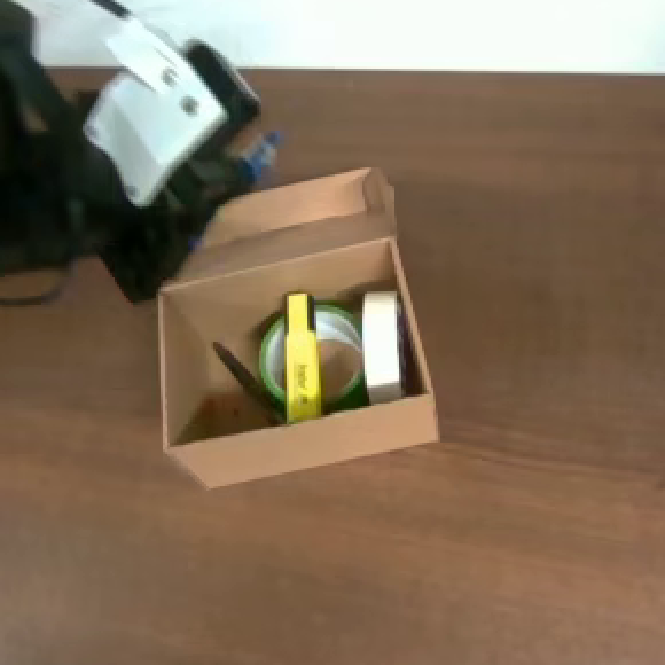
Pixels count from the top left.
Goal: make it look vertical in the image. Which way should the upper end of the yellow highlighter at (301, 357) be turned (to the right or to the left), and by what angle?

turn it 3° right

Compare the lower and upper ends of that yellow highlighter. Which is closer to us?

lower

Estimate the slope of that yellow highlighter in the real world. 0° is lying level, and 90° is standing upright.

9°

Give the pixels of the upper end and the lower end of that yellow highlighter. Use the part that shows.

(299, 294) and (304, 422)

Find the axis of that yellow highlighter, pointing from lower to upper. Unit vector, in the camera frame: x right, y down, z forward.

x=-0.06, y=-0.95, z=0.32

